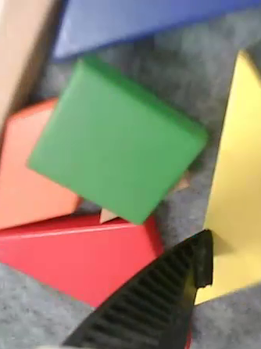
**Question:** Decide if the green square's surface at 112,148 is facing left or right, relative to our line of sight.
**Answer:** Left.

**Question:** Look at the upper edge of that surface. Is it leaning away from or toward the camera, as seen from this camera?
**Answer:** Toward.

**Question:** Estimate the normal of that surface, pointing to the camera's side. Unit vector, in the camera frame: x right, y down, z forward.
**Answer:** x=-0.29, y=0.47, z=-0.83

